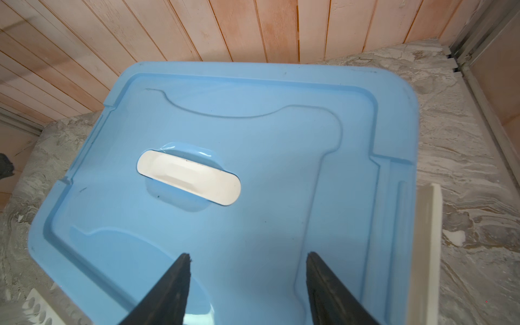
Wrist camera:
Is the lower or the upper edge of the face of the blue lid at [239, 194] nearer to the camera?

Lower.

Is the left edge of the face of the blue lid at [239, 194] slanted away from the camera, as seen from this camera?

Yes.

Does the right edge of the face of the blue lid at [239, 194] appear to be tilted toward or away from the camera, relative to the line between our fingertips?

Toward.

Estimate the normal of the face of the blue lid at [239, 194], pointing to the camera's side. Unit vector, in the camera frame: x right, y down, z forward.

(-0.24, -0.35, -0.91)

